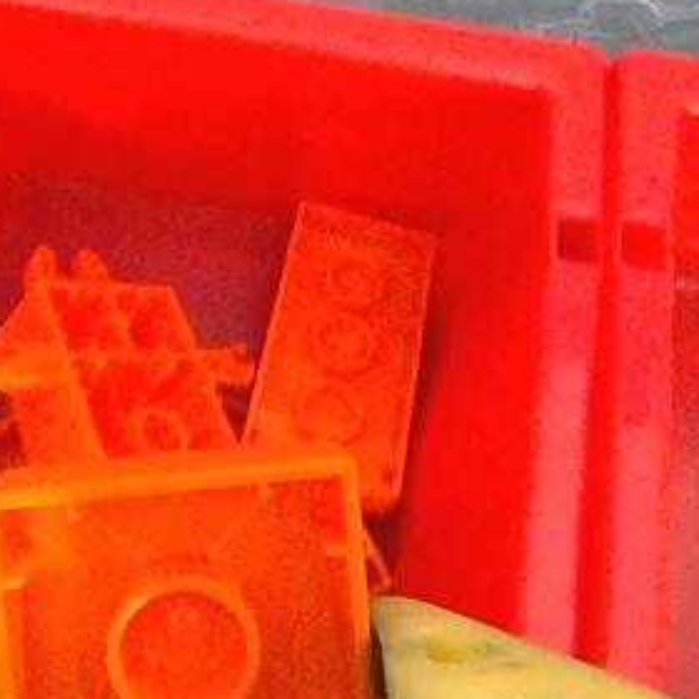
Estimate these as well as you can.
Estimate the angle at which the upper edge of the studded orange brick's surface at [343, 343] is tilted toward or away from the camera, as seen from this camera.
away from the camera by 7 deg
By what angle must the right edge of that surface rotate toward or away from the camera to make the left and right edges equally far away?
turn it toward the camera by 7 deg
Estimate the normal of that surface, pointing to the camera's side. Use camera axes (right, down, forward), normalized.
[0.13, -0.11, -0.99]
